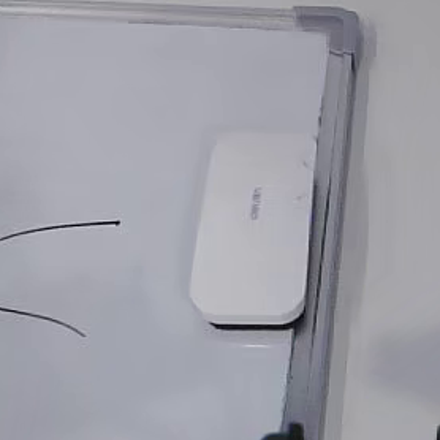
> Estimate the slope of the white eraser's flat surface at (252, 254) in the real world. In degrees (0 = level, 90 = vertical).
3 deg
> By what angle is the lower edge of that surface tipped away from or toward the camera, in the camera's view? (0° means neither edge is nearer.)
34 deg toward
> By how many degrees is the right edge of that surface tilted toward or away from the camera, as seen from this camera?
10 deg toward
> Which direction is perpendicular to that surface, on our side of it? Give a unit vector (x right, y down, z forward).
(-0.17, -0.58, -0.79)
